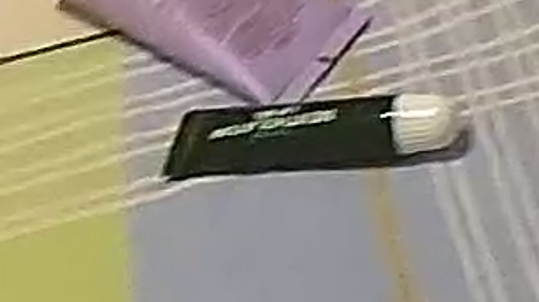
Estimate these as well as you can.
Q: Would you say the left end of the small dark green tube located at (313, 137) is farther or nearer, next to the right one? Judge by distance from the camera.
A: farther
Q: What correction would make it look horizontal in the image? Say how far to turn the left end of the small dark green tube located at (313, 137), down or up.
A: turn it 5 degrees up
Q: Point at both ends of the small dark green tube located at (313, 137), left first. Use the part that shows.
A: (160, 150) and (467, 124)
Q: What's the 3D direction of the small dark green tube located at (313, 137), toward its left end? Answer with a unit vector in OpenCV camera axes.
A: [-0.91, 0.07, 0.41]
